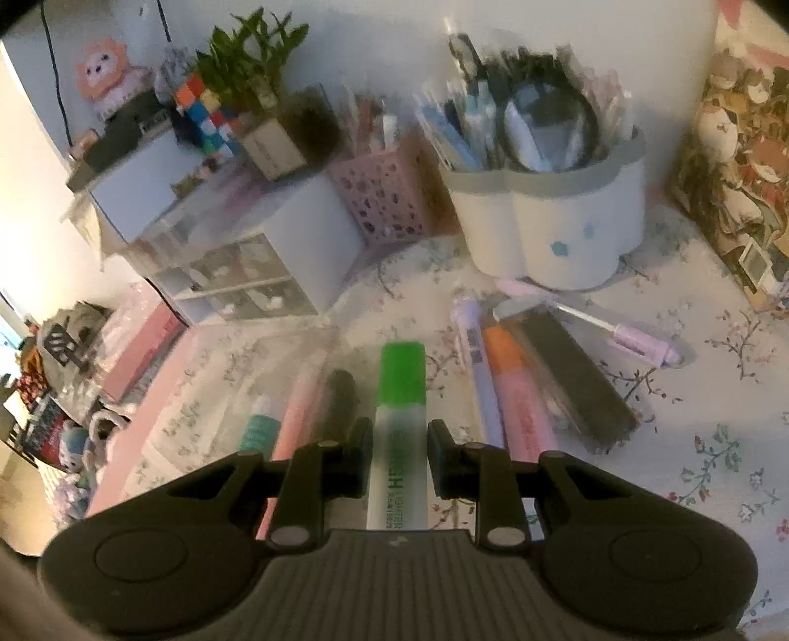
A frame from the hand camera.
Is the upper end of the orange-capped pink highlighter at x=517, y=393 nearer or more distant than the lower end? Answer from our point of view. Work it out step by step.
Ends: upper x=494, y=325; lower x=537, y=461
Axis, lower to upper (right, down, forward): (-0.06, -0.68, 0.73)
Result: More distant.
